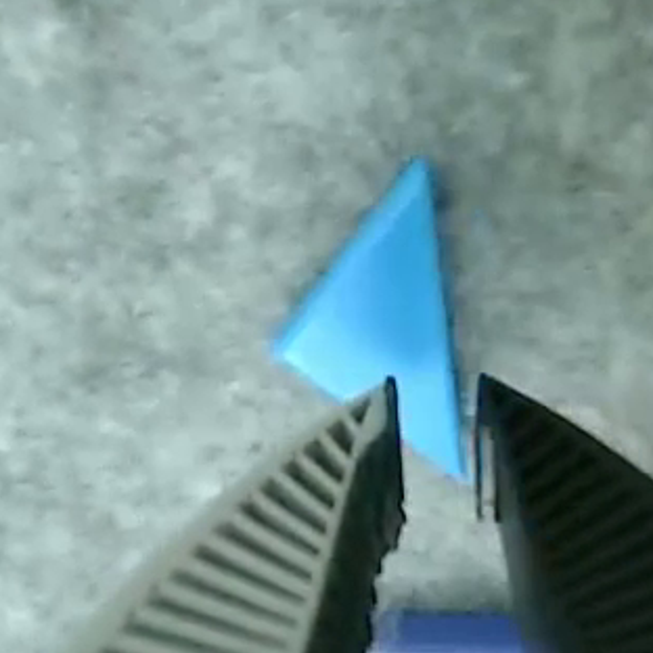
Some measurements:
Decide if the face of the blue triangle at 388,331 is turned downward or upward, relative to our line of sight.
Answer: down
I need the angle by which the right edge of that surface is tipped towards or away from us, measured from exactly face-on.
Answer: 5 degrees towards
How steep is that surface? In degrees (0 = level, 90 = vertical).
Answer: 2 degrees
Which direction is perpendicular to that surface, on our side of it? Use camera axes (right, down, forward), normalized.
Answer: x=-0.13, y=0.38, z=-0.91
